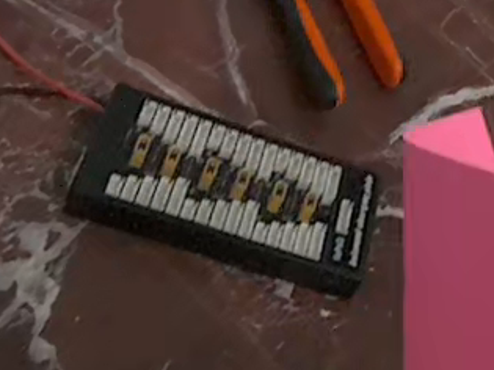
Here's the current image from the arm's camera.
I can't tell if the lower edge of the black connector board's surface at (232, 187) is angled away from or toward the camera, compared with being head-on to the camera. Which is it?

toward

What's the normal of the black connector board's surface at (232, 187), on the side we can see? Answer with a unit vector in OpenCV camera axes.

(0.26, -0.57, -0.78)

